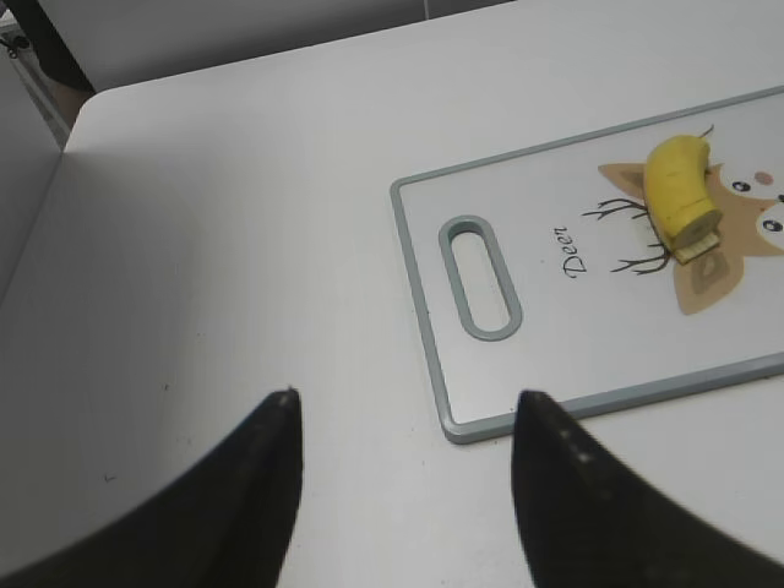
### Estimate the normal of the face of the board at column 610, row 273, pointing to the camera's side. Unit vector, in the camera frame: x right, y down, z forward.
x=-0.16, y=-0.57, z=-0.80

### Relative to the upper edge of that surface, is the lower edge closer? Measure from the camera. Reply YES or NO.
YES

